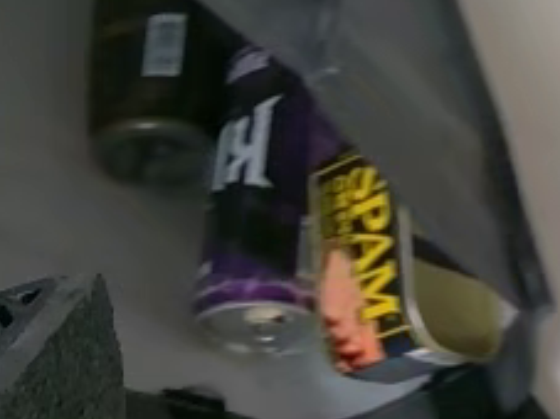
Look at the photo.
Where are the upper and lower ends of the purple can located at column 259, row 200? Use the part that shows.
column 270, row 49 and column 249, row 351

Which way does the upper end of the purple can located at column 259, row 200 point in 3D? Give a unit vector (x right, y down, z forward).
[0.05, -0.86, 0.50]

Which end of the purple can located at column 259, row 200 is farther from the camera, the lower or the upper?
The upper end

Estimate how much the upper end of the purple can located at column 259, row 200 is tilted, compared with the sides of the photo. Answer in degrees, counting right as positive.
4

